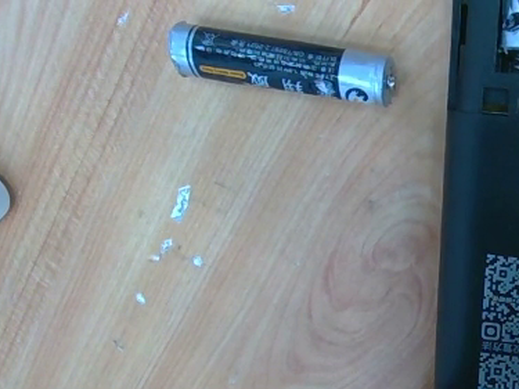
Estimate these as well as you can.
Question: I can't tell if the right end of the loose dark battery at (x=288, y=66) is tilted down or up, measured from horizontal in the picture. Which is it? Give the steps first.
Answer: Ends: right (x=395, y=86); left (x=167, y=45)
Result: down

